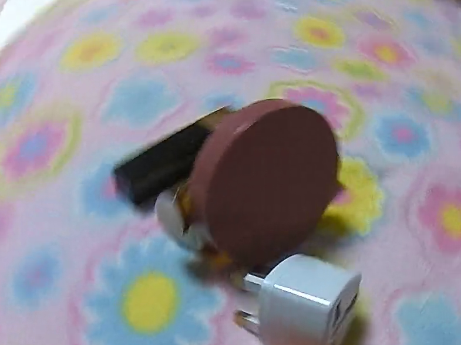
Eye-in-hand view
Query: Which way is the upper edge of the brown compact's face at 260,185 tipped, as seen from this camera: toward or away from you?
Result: toward me
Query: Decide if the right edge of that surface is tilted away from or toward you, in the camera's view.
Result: away from me
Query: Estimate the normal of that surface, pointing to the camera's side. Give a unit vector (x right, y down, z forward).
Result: [0.50, 0.21, -0.84]
